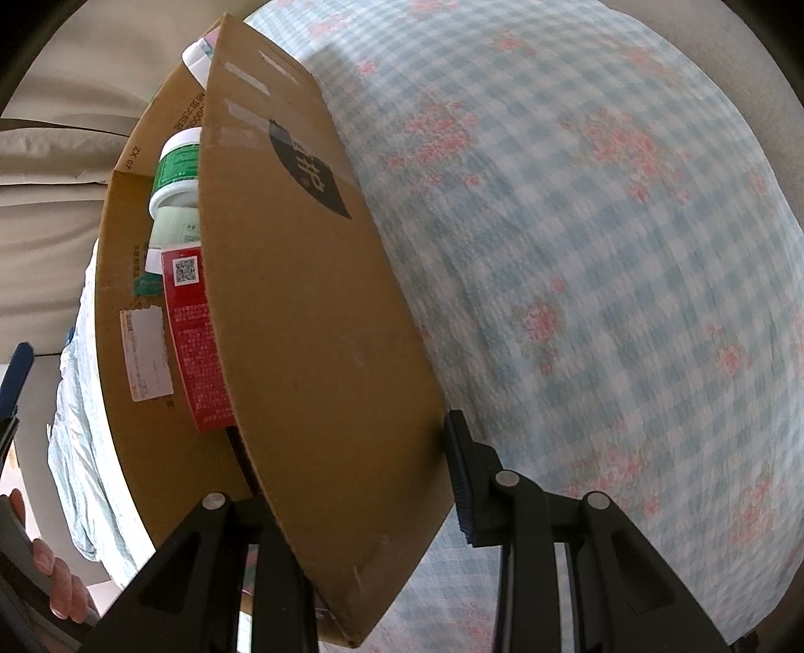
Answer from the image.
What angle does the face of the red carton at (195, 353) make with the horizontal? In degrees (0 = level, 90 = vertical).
66 deg
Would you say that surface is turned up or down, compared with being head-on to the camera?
down
